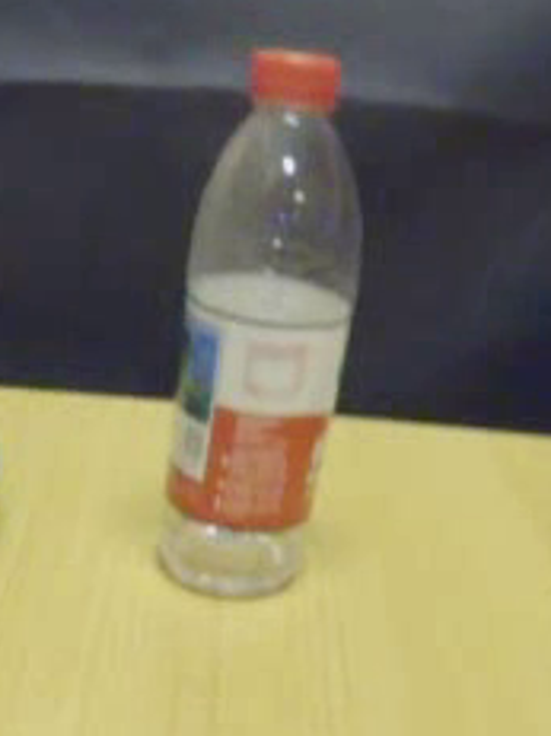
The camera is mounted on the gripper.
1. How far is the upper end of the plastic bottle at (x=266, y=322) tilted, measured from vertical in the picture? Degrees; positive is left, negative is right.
-7
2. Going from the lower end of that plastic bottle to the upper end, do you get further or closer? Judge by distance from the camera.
closer
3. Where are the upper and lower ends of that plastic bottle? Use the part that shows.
(x=291, y=49) and (x=222, y=595)
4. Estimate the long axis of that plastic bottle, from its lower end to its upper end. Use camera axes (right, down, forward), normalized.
(0.13, -0.96, -0.26)
